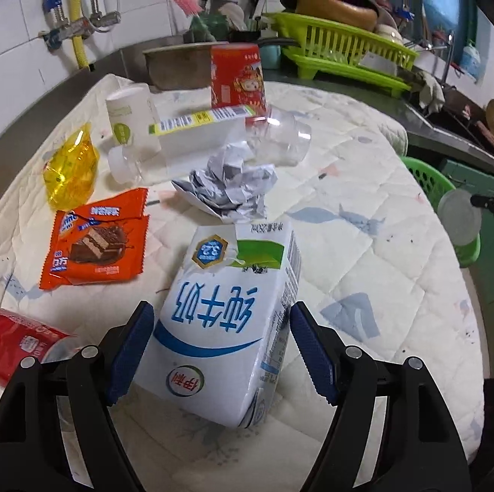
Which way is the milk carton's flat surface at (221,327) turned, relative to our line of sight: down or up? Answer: up
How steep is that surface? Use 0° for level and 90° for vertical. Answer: 15°
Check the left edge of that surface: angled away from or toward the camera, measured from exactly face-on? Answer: away
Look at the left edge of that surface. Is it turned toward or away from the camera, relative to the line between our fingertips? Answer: away
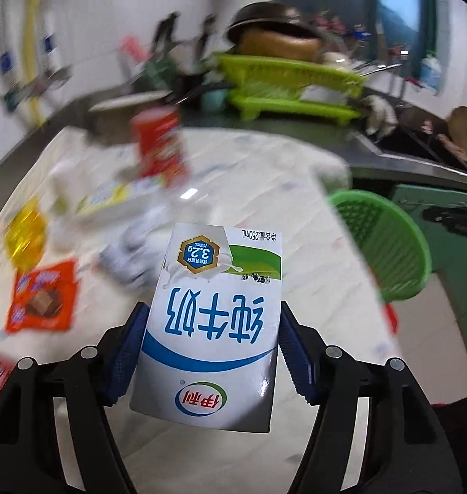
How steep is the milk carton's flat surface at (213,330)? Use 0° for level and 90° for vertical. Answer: 8°
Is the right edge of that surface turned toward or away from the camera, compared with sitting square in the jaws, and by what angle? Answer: 1° toward
